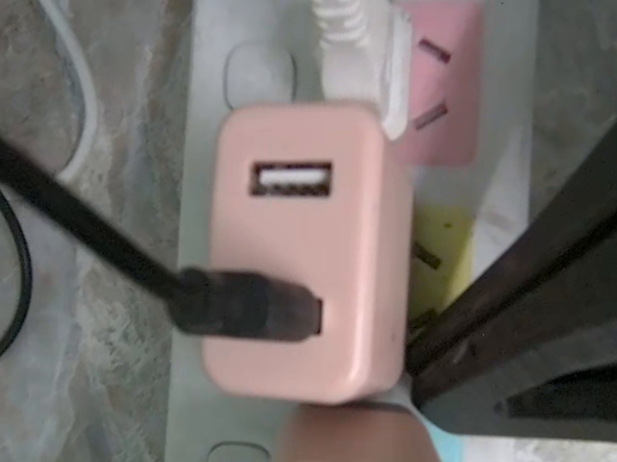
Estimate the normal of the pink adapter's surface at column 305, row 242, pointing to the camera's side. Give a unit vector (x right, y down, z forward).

x=-0.23, y=-0.12, z=-0.96

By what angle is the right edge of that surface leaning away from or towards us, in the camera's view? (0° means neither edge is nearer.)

14° towards

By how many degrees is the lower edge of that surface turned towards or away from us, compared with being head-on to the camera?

6° towards

